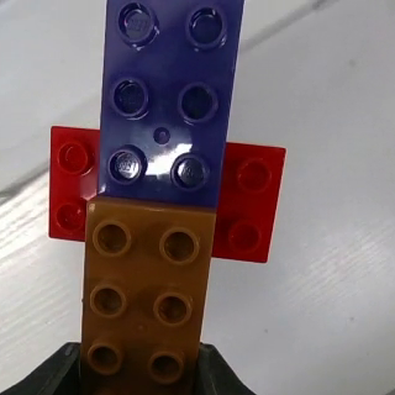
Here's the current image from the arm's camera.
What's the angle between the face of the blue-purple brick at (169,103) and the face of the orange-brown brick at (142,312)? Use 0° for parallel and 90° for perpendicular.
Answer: 3 deg
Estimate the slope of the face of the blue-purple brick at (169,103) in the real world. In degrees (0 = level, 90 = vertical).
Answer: 12 deg
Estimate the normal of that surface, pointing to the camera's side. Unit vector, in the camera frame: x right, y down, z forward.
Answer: x=0.02, y=0.09, z=-1.00
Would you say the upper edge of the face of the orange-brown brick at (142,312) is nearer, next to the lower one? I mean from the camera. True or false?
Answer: True
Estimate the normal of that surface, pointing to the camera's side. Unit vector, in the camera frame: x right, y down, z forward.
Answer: x=0.06, y=0.12, z=-0.99
